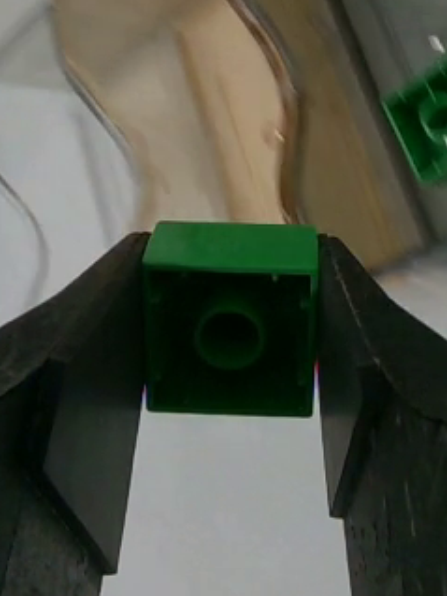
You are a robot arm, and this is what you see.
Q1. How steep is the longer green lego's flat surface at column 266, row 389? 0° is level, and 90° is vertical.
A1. 41°

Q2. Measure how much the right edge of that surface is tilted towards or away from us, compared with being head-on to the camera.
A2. Towards us by 1°

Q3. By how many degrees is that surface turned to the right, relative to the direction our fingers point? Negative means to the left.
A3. -1

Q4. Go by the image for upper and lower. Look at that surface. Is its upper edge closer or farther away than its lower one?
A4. Closer

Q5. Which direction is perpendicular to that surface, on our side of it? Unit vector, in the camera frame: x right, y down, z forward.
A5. (-0.07, 0.40, -0.92)

